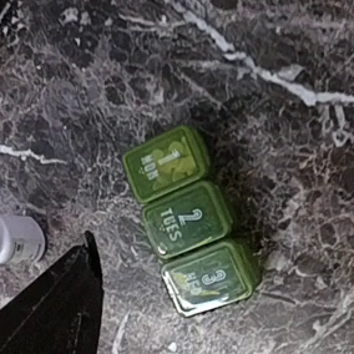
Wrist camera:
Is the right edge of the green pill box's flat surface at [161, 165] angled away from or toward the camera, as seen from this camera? Toward the camera
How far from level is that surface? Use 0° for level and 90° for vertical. 1°
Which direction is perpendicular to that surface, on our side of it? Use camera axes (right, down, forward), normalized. [-0.40, -0.06, -0.92]
